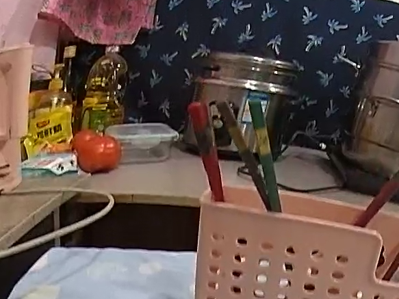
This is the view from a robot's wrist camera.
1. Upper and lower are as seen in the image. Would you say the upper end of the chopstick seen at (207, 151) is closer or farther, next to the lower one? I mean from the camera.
closer
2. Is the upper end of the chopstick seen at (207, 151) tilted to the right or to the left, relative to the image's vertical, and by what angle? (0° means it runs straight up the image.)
left by 14 deg
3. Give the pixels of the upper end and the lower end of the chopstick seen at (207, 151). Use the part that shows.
(195, 101) and (221, 202)
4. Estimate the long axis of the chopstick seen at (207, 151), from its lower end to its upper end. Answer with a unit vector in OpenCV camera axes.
(-0.25, -0.87, -0.43)
